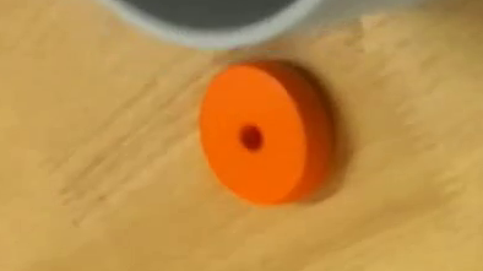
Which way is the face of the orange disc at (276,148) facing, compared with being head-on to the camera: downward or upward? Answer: down
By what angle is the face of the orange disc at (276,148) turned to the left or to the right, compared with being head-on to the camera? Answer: 44 degrees left
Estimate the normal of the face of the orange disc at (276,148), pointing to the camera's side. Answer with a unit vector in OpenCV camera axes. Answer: x=-0.70, y=0.16, z=-0.69
